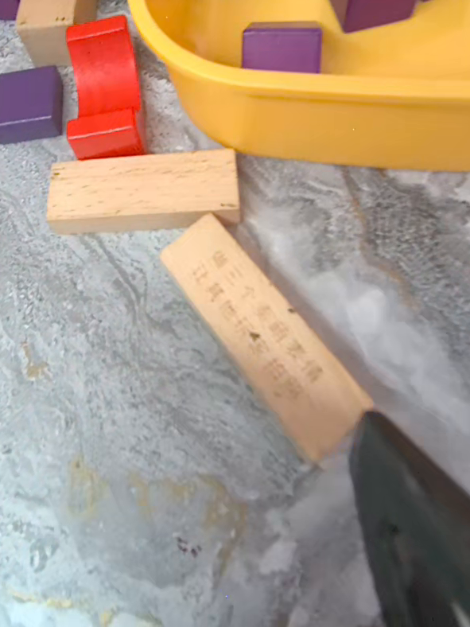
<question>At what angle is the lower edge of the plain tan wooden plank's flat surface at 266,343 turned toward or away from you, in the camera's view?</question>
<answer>toward me by 13°</answer>
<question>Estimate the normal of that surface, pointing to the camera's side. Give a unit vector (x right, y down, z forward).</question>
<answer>x=-0.03, y=-0.26, z=-0.97</answer>
